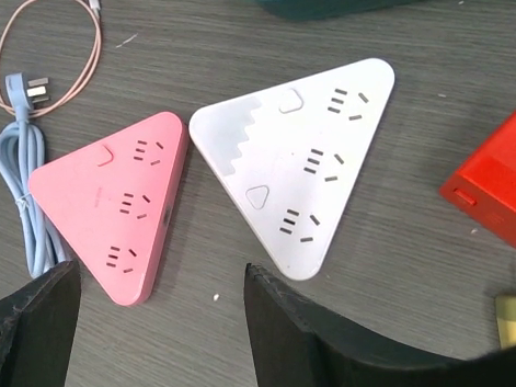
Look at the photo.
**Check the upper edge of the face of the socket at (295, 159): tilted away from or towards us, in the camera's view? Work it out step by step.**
Normal (right, down, forward): x=-0.04, y=-0.12, z=-0.99
Result: away

